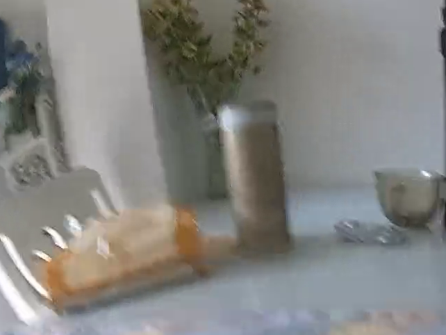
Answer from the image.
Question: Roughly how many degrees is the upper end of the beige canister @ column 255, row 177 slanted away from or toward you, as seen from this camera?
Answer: toward me by 7°

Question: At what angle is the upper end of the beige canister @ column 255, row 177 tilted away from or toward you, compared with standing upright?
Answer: away from me by 1°

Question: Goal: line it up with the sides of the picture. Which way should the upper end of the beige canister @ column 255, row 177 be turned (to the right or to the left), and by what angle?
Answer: turn it to the right by 7°

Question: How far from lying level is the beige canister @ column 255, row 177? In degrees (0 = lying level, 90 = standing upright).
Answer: 89°

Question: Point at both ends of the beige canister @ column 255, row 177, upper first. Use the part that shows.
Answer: column 245, row 102 and column 265, row 254

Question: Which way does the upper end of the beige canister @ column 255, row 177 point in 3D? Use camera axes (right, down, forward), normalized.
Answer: x=-0.16, y=-0.98, z=-0.07

